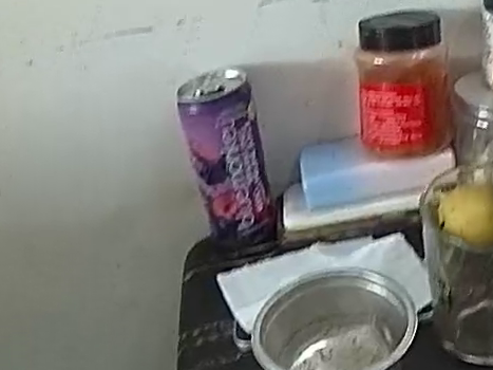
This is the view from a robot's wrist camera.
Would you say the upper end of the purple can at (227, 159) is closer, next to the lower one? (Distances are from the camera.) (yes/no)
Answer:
yes
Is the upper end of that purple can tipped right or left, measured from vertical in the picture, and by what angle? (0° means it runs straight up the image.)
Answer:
left by 11 degrees
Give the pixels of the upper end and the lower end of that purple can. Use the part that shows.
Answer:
(212, 71) and (246, 248)
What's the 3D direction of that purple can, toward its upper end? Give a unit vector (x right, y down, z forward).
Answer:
(-0.18, -0.86, -0.48)
